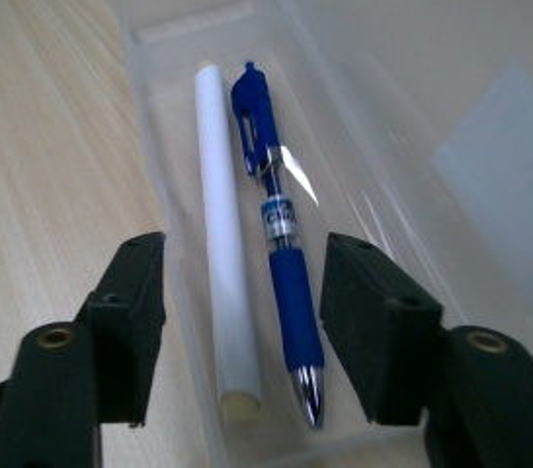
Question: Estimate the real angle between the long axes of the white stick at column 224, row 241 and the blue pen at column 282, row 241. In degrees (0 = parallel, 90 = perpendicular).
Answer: 1°

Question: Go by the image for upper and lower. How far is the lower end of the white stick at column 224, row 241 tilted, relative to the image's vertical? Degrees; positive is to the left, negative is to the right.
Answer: -6

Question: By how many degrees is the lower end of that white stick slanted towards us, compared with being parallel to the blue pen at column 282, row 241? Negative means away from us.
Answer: 1

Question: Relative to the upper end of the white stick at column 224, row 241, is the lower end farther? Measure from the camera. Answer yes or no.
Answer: no

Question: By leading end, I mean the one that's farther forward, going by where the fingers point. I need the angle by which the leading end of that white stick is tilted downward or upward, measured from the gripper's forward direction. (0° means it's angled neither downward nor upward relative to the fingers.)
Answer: 42° up

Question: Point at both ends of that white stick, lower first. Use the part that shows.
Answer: column 244, row 420 and column 205, row 65

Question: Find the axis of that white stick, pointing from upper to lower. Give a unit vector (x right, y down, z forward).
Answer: x=0.14, y=0.87, z=-0.48

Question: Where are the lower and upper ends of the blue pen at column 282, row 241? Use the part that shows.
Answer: column 320, row 426 and column 245, row 64

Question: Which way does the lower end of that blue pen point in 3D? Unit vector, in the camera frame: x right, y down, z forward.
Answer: x=0.16, y=0.87, z=-0.46

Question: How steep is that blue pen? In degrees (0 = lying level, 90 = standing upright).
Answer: 0°

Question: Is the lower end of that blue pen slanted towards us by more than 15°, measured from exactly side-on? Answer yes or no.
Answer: yes

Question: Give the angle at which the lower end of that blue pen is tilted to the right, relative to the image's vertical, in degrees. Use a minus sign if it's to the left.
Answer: 12

